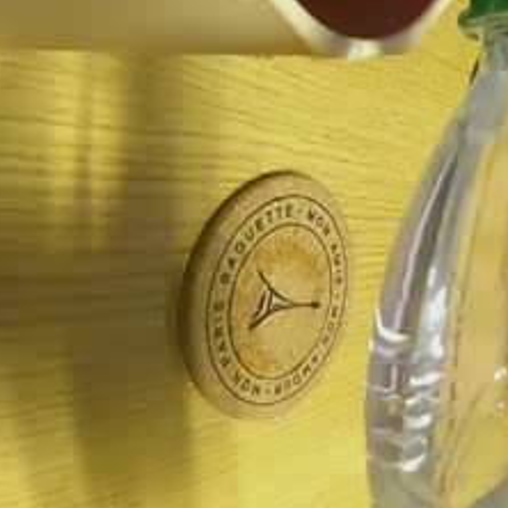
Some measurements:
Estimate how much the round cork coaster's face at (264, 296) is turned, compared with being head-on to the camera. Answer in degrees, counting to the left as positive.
-46
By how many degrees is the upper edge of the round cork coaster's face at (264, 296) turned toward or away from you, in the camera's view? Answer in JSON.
{"direction": "toward", "degrees": 3}
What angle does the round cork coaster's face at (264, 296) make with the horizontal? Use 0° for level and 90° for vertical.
1°
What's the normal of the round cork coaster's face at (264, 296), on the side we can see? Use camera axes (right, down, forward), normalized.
(0.71, 0.00, -0.70)
